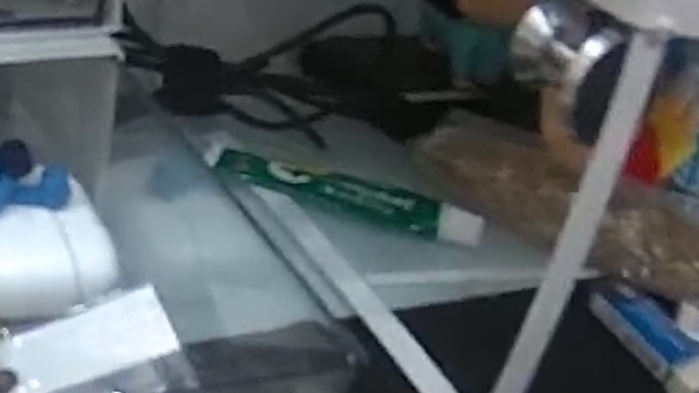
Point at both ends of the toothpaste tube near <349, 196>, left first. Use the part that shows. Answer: <214, 160> and <482, 235>
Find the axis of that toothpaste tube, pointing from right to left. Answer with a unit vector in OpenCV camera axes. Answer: (-0.97, -0.25, -0.02)
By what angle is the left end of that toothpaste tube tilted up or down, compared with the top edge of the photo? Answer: 16 degrees up.
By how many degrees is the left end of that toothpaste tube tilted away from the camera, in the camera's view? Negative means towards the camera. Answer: -1
